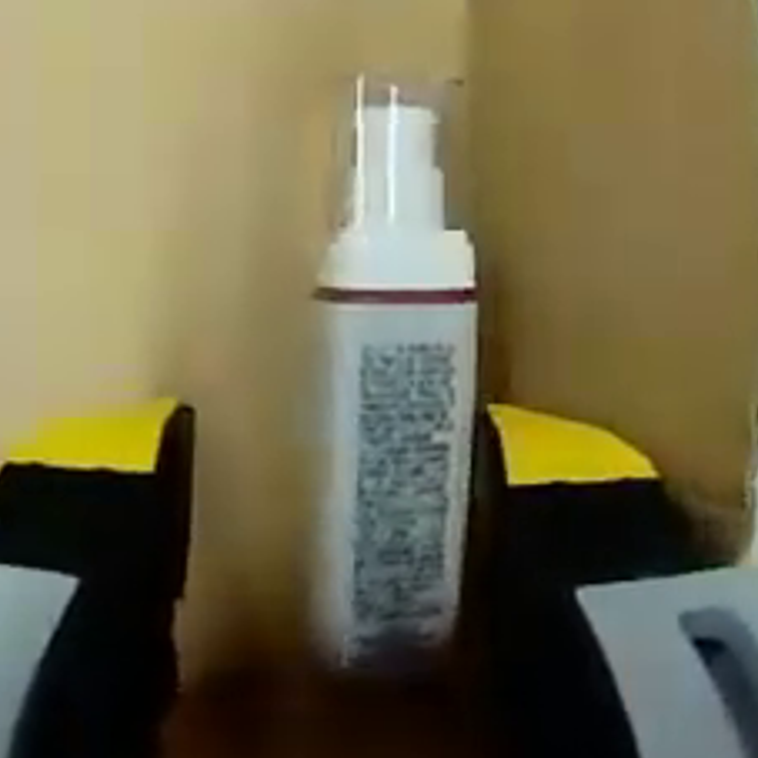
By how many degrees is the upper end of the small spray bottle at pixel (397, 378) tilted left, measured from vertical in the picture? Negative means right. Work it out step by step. Ends: upper (397, 80); lower (390, 670)
Result: -1
